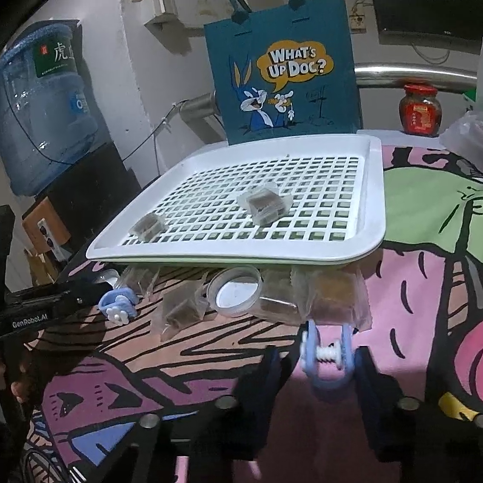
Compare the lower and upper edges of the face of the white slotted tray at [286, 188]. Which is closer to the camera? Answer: Lower
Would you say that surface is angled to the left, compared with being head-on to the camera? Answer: Yes
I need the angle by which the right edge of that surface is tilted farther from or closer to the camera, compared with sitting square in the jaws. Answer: 8 degrees closer
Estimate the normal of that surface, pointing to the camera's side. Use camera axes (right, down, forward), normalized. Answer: (-0.31, -0.78, -0.55)
